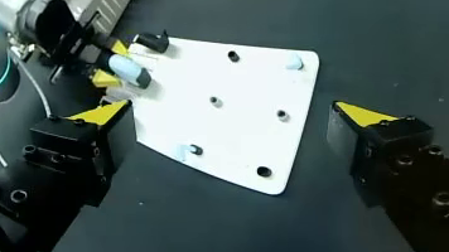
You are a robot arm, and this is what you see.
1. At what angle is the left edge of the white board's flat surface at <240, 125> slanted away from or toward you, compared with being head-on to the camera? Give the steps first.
Normal (right, down, forward): x=-0.41, y=-0.28, z=-0.87
Result: Away by 22 deg
